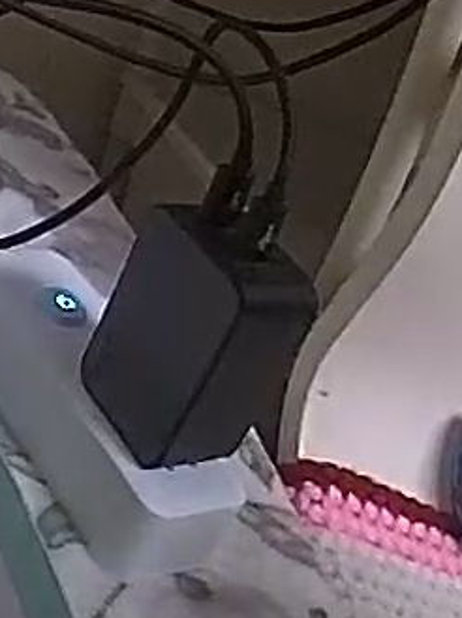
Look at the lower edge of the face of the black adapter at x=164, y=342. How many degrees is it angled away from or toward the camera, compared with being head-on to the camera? 7 degrees away
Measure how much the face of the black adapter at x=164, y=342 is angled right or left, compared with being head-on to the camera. 42 degrees left
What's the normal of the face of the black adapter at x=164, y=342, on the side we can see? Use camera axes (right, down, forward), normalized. (-0.62, 0.07, -0.78)
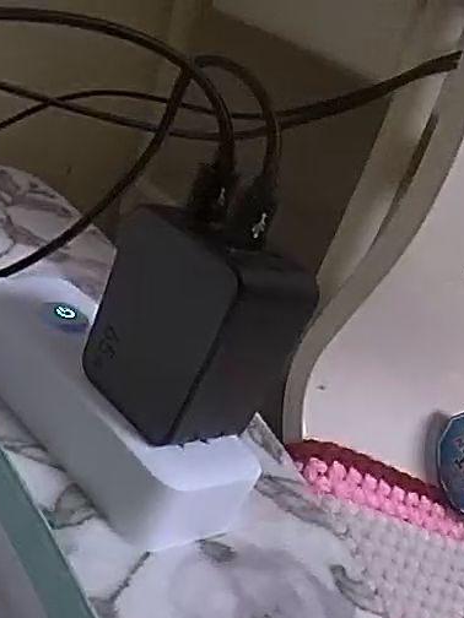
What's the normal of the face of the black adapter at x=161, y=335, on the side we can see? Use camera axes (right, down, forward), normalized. (-0.60, 0.07, -0.80)
